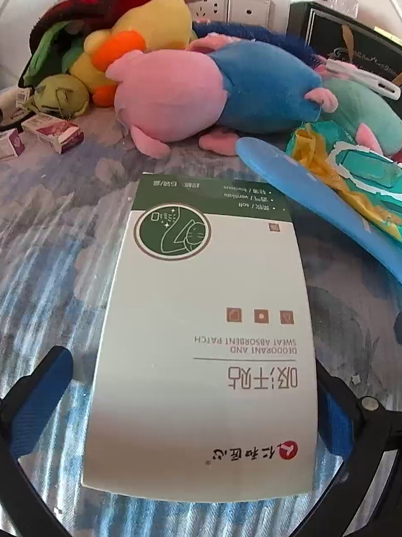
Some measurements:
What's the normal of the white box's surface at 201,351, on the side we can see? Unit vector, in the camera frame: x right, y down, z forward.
(0.08, -0.56, -0.82)
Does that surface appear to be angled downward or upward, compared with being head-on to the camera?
Up.
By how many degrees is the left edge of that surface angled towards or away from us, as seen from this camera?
Towards by 5°.
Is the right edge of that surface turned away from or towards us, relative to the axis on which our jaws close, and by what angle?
Towards by 1°.
